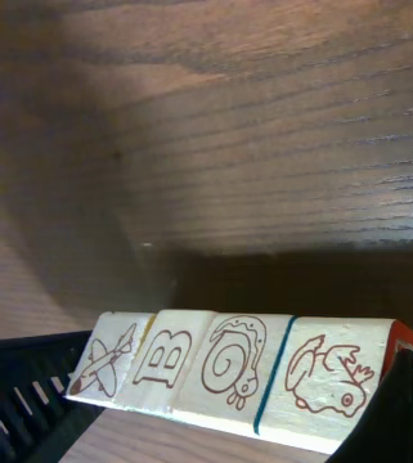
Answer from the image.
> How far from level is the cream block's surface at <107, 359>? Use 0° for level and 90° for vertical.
41°.
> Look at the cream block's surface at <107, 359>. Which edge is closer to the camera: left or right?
The right edge.
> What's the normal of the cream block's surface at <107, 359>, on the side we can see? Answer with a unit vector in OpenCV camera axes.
[-0.75, -0.41, -0.52]
